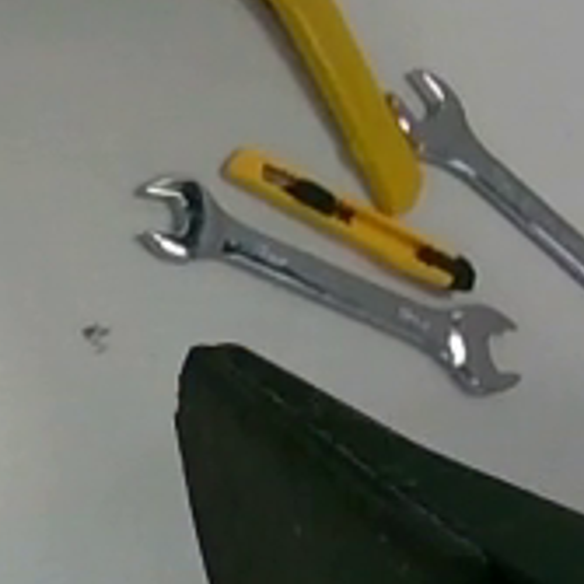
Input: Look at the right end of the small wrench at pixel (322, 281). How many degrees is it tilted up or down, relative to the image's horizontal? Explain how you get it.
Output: Ends: right (524, 368); left (136, 201)
Result: down by 23°
